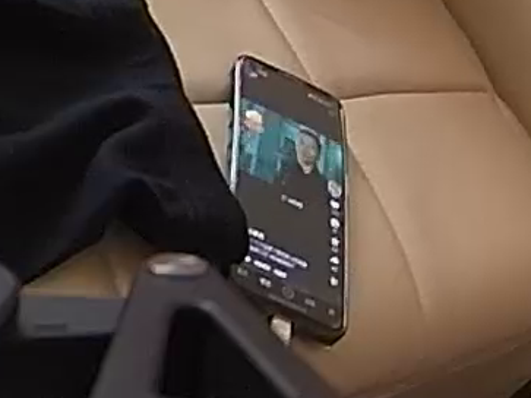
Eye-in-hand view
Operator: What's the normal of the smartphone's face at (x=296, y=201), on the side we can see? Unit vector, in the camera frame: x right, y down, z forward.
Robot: x=0.54, y=-0.61, z=-0.58
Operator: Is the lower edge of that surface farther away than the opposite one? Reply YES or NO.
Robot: NO
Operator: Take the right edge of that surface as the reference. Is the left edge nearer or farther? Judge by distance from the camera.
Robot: nearer
